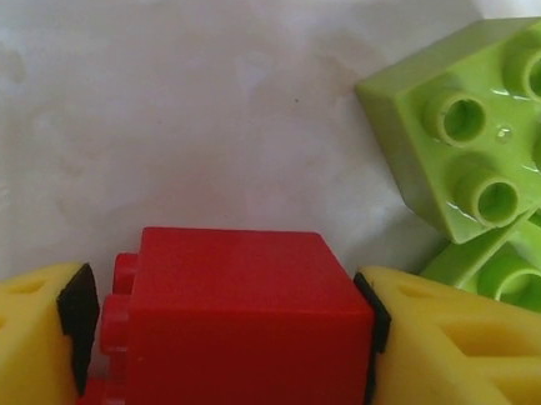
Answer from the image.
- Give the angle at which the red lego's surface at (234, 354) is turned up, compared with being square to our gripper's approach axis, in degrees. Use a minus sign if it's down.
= 21
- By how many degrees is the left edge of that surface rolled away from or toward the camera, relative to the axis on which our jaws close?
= 4 degrees toward.
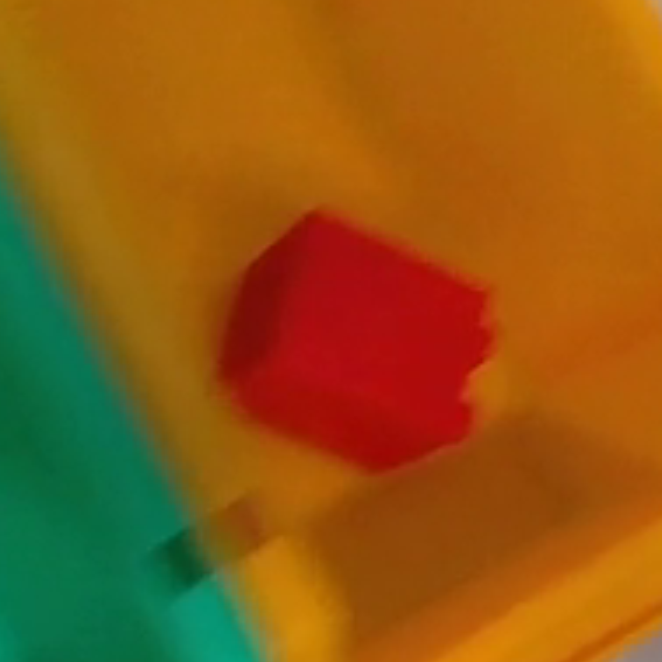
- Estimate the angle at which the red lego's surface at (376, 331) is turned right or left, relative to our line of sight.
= 25 degrees right.
